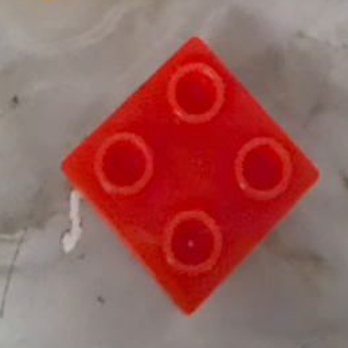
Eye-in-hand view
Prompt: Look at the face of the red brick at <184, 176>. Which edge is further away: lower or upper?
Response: Upper.

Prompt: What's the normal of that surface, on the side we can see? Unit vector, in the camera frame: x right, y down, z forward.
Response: (0.05, -0.16, -0.98)

